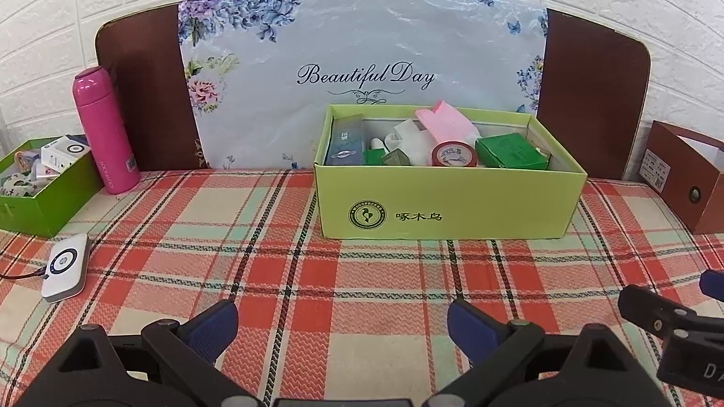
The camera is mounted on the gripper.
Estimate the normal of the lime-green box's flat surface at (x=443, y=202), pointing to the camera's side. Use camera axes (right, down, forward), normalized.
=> x=-0.01, y=0.60, z=-0.80
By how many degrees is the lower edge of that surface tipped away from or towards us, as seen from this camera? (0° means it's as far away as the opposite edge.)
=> Away by 38°
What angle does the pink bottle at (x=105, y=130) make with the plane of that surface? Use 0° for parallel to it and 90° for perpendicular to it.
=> 1°
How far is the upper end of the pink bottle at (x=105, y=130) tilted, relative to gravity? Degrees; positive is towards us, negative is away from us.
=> 1
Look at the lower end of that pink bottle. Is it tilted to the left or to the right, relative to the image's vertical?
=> Right
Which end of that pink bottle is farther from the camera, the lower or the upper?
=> Lower
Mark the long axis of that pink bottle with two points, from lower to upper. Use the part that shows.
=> (x=126, y=190) and (x=88, y=68)
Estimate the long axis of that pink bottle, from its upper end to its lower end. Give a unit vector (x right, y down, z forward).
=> x=-0.02, y=0.80, z=0.59
